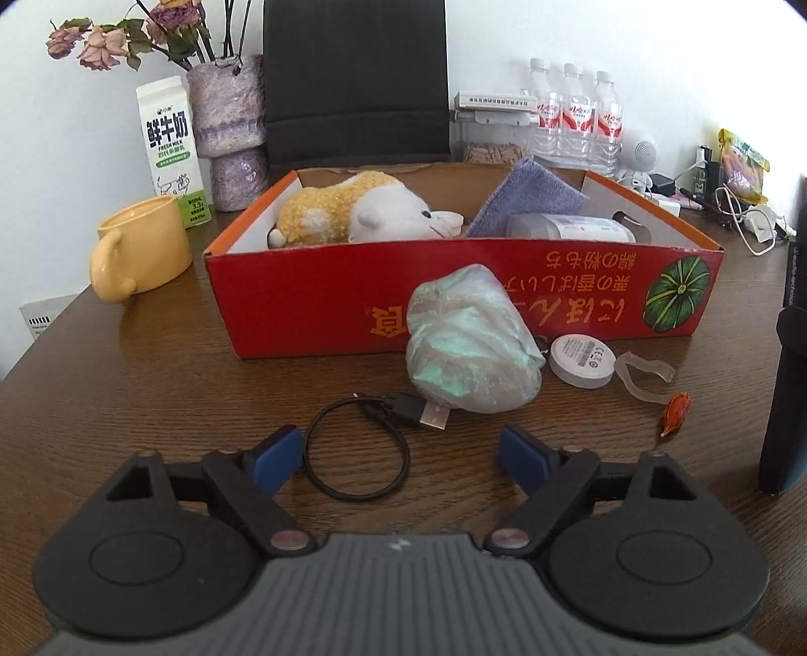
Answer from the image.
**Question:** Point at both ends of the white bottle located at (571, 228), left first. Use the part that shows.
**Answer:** (505, 225) and (636, 233)

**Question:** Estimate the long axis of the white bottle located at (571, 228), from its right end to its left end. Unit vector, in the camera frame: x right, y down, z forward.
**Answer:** [-1.00, 0.06, -0.07]

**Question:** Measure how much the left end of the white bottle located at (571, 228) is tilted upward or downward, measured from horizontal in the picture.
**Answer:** 3 deg up

